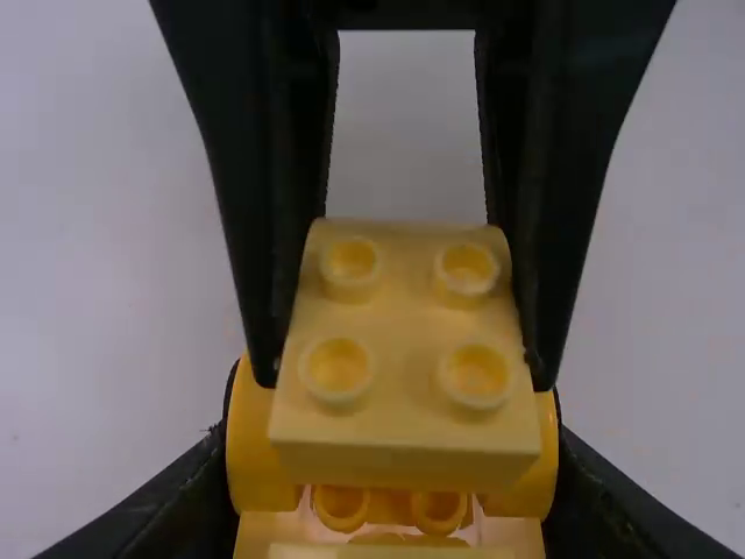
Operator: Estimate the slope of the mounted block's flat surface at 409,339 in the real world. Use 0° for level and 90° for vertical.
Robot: 1°.
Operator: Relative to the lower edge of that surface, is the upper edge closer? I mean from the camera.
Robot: No.
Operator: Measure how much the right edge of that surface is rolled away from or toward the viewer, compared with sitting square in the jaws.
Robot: 2° toward.
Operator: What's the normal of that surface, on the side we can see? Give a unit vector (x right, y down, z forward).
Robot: [-0.05, -0.58, -0.81]
